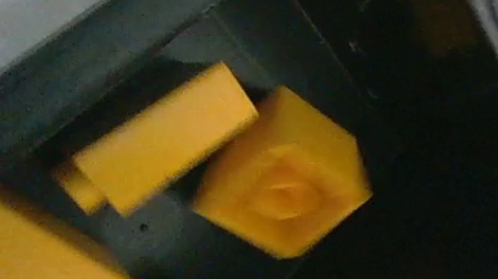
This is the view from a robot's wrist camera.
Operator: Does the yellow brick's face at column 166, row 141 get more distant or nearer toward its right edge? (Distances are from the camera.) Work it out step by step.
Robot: Normal (right, down, forward): x=0.42, y=0.17, z=-0.89
Result: More distant
